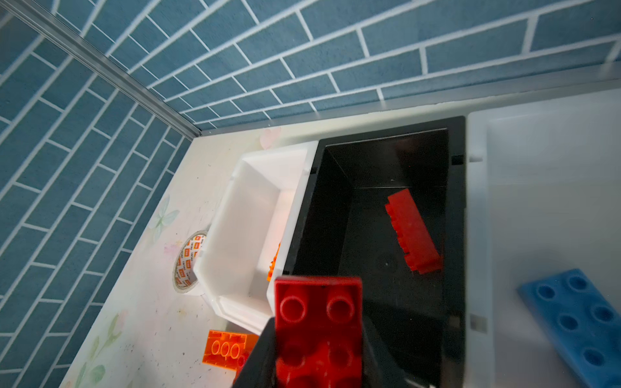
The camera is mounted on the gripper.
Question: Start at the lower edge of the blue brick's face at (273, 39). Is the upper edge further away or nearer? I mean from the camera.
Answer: nearer

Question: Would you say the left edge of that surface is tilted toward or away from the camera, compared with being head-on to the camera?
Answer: away

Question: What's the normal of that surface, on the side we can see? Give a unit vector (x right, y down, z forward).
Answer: x=-0.33, y=0.89, z=-0.31

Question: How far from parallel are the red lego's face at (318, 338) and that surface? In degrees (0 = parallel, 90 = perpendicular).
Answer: 77°

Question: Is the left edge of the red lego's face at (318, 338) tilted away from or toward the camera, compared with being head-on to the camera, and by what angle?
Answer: 2° away

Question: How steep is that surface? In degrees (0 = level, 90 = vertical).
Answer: 35°

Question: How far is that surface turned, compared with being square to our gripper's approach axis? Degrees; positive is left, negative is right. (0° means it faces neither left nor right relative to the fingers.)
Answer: 4

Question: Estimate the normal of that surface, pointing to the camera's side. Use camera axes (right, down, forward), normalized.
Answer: x=-0.07, y=-0.11, z=-0.99

